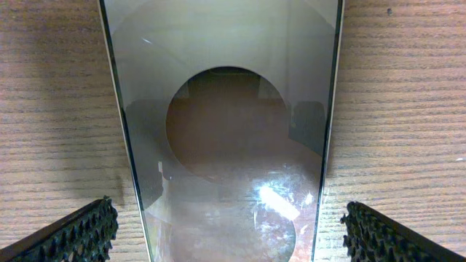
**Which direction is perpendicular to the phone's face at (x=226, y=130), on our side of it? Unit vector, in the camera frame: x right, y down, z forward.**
[0.04, 0.34, -0.94]

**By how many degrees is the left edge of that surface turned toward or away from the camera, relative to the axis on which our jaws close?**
3° toward

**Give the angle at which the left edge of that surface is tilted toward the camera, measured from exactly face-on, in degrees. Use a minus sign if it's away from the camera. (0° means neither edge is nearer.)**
1

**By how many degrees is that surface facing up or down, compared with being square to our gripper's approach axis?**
6° up

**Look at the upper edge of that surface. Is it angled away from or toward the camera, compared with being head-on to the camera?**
Toward

